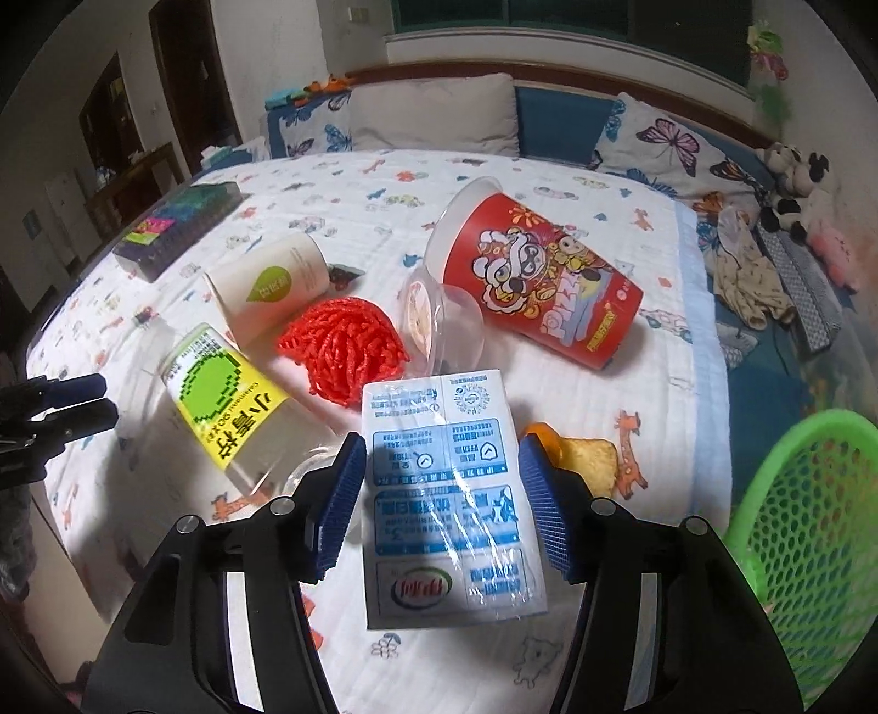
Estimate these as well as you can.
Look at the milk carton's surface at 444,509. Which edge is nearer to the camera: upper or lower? lower
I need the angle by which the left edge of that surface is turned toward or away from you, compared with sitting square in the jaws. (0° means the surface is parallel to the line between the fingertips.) 3° away
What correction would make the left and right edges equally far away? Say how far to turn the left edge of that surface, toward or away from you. turn it 2° toward me
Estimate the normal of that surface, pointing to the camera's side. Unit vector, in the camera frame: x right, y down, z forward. [-0.05, -0.61, -0.79]
